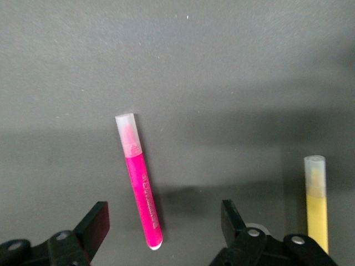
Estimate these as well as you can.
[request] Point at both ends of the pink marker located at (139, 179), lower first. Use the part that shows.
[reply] (157, 249) and (123, 114)
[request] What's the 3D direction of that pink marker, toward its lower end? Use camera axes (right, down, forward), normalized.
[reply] (0.18, 0.96, 0.21)
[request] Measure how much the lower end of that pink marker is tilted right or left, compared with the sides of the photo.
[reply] right by 14 deg
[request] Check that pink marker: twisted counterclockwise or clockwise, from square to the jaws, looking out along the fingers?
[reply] counterclockwise
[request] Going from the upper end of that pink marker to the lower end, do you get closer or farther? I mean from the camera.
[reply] farther
